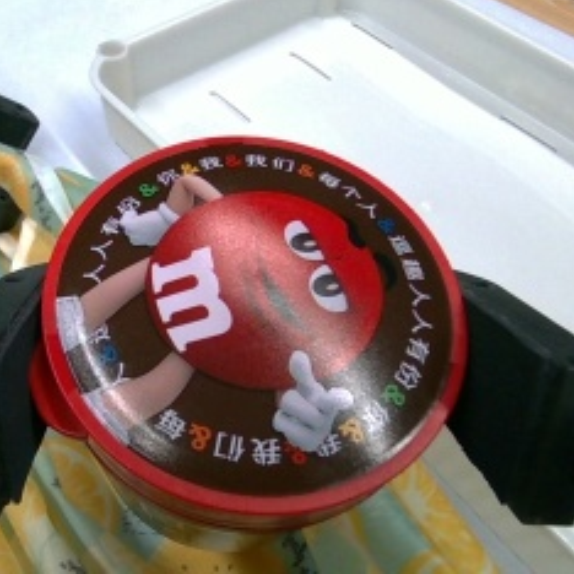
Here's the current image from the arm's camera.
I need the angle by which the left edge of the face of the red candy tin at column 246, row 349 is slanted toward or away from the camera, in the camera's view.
Toward the camera by 7°
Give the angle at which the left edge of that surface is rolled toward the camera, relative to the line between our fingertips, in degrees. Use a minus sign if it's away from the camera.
1
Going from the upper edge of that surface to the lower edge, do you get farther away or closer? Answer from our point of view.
Closer
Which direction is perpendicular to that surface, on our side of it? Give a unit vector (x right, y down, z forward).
[0.18, -0.47, -0.86]
